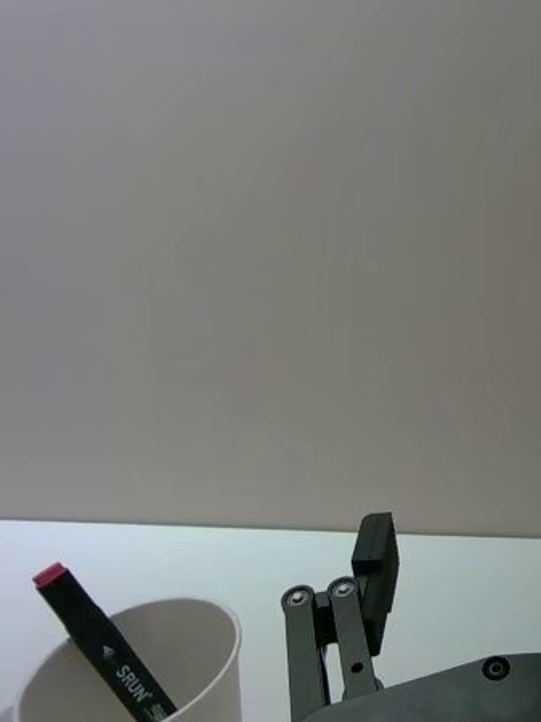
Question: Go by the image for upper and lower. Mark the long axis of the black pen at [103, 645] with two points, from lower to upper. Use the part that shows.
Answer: [164, 720] and [42, 571]

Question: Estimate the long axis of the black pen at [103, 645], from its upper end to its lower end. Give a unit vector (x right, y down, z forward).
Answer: [0.54, 0.84, 0.00]

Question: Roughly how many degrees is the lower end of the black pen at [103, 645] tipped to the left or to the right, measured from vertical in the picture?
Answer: right by 39 deg

